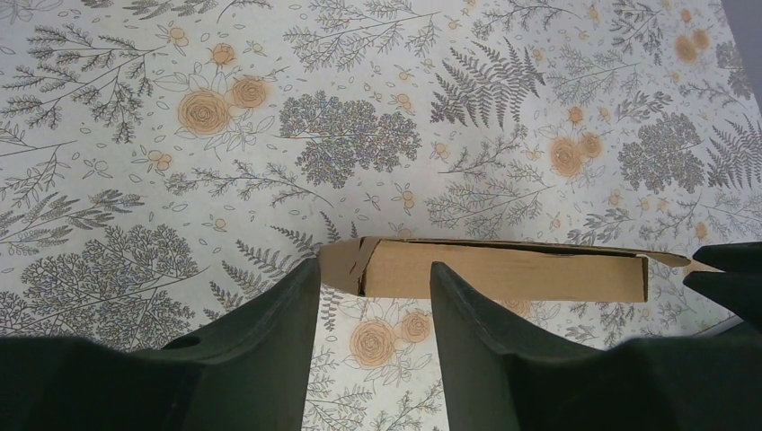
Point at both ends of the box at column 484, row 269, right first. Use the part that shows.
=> column 690, row 279 and column 318, row 261
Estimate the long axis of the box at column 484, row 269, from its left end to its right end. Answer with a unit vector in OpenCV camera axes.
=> x=0.95, y=0.08, z=0.29
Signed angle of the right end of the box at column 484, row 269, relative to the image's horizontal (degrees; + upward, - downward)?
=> -3
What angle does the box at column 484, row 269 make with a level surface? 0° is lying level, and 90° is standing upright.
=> 0°
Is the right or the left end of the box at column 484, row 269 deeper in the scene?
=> right
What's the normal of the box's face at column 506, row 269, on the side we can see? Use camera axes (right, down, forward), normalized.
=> x=0.30, y=0.05, z=-0.95
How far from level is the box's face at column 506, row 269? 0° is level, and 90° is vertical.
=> 13°
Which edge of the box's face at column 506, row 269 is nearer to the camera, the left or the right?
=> left
